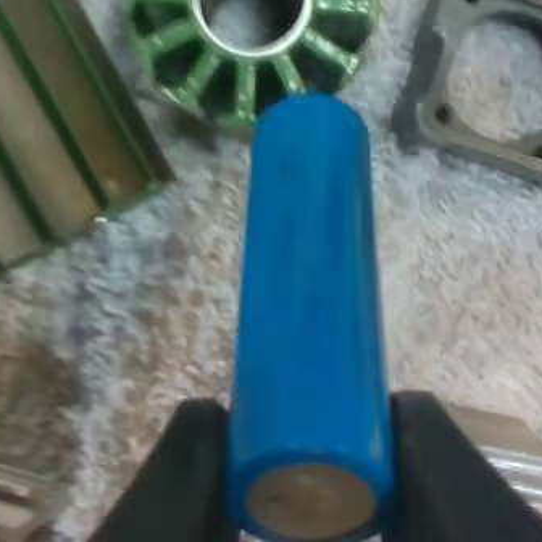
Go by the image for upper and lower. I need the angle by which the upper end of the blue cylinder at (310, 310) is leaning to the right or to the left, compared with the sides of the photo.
0°.
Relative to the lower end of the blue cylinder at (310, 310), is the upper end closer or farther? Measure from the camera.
Farther.
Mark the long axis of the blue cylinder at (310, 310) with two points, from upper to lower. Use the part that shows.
(310, 96) and (310, 541)
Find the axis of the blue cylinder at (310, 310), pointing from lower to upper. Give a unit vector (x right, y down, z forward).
x=0.03, y=-0.74, z=0.67
